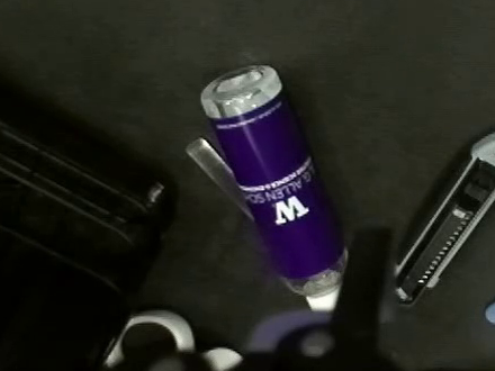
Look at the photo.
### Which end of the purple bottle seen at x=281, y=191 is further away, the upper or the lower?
lower

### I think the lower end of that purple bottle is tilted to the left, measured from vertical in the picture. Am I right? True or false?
false

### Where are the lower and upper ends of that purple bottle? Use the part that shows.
x=330, y=307 and x=230, y=72

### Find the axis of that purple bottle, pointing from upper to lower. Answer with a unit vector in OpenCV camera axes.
(0.36, 0.83, 0.42)

